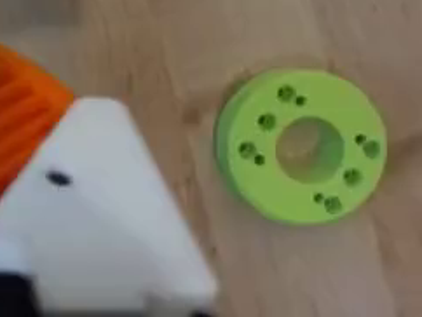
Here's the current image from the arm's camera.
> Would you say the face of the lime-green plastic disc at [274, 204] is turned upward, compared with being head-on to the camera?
No.
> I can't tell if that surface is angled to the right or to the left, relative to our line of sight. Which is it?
To the right.
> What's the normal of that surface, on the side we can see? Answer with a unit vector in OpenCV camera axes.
[0.43, 0.24, -0.87]
